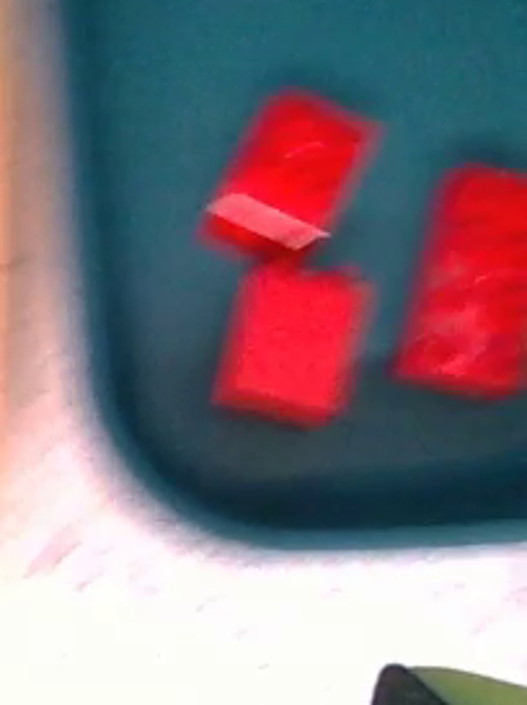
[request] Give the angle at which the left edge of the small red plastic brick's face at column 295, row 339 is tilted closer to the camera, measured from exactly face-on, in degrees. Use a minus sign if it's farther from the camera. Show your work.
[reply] Normal (right, down, forward): x=0.11, y=-0.13, z=-0.99
Result: 8
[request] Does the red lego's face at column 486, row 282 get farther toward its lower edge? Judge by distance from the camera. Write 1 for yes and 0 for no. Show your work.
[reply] Normal (right, down, forward): x=0.06, y=-0.14, z=-0.99
Result: 0
